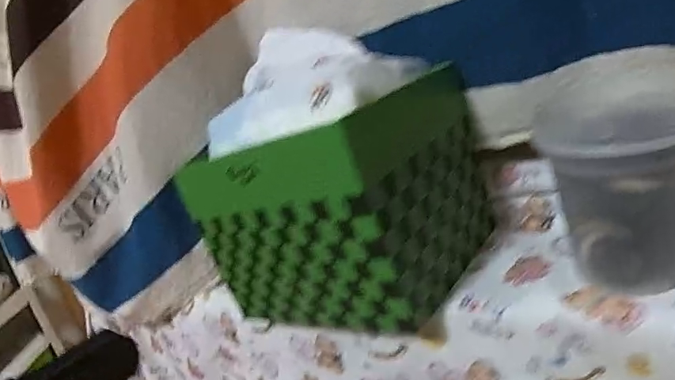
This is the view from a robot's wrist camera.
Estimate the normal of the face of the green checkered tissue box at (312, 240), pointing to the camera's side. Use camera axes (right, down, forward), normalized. [-0.57, 0.44, -0.69]
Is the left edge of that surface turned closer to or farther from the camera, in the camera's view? Farther from the camera.
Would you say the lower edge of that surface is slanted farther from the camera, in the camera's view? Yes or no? Yes.
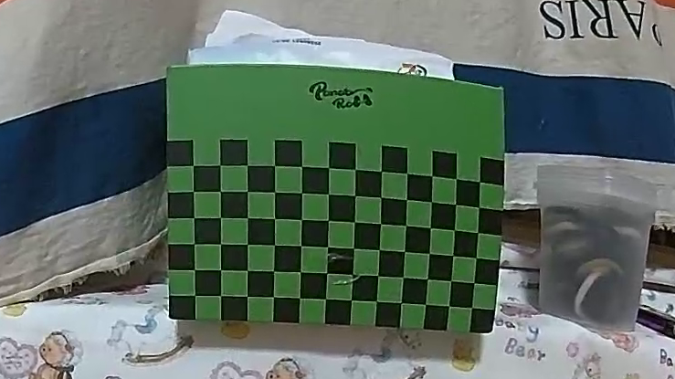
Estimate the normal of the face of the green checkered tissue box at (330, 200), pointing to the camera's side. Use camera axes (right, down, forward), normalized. [0.13, -0.01, -0.99]
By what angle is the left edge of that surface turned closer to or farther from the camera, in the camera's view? 7 deg closer to the camera.
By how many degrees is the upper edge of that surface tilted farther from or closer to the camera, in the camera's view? 0 deg.
